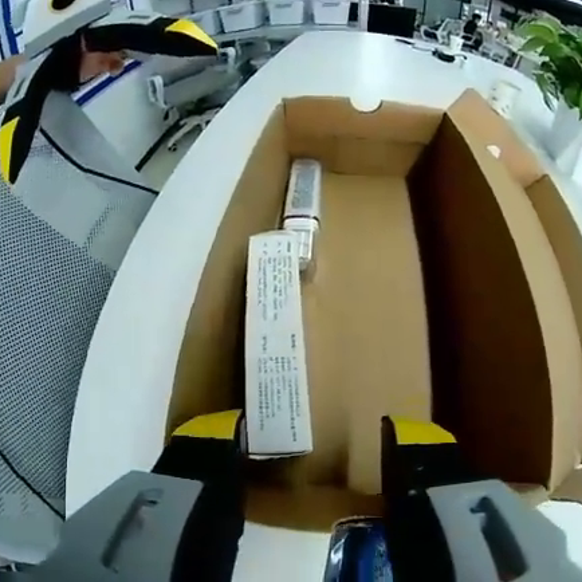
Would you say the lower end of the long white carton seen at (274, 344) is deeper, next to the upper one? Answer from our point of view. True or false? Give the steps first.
Ends: lower (280, 457); upper (273, 231)
Axis, upper to lower (right, down, forward): x=0.05, y=0.84, z=-0.54
Result: false
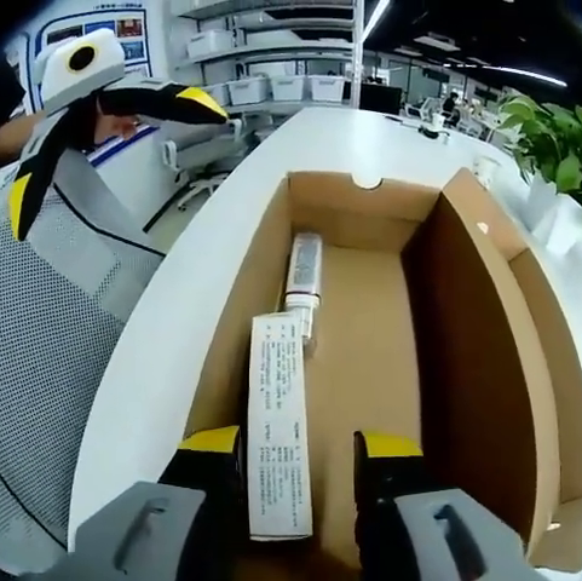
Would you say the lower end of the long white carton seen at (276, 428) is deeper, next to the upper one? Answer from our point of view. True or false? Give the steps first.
Ends: lower (280, 540); upper (276, 313)
Axis, upper to lower (right, down, forward): x=0.03, y=0.66, z=-0.75
Result: false
